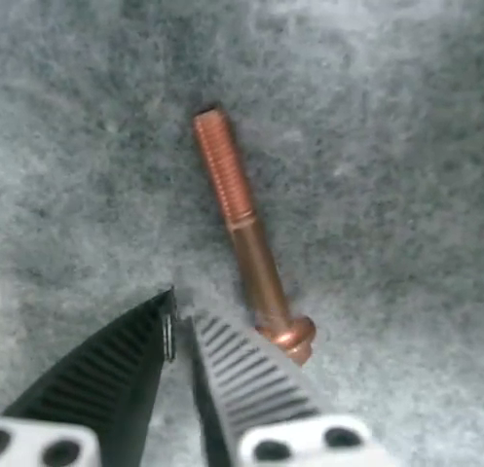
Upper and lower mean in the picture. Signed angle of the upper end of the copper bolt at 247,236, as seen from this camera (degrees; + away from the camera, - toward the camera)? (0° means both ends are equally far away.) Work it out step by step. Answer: Ends: upper 203,111; lower 293,366
Axis, lower to upper (right, down, forward): [-0.31, -0.88, -0.35]
Result: -23
